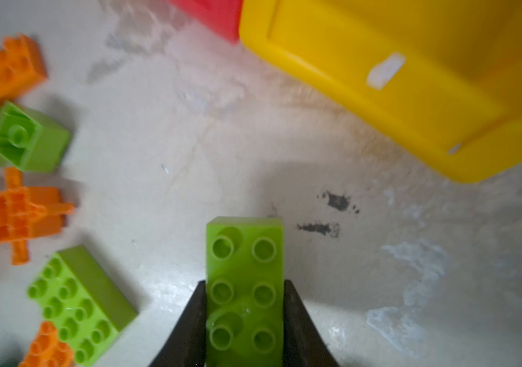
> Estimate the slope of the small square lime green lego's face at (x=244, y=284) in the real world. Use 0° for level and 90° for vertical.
7°
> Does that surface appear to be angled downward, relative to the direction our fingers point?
no
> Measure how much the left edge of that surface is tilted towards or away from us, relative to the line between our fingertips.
4° away from us
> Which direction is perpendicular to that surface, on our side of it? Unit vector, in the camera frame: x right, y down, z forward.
[0.03, -0.05, -1.00]
